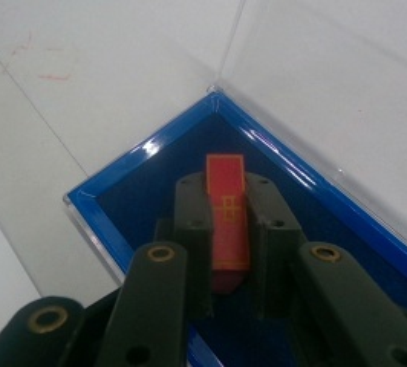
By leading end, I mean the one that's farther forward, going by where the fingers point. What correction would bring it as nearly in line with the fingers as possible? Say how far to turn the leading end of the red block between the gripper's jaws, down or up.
Turn it down by 45 degrees
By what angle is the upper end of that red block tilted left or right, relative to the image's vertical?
Left by 3 degrees
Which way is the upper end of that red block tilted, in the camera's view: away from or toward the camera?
Away
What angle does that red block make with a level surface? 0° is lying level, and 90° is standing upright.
0 degrees
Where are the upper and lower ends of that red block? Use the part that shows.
(225, 153) and (232, 292)
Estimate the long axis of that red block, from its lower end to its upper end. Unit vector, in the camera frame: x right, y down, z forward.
[-0.01, -0.89, 0.46]
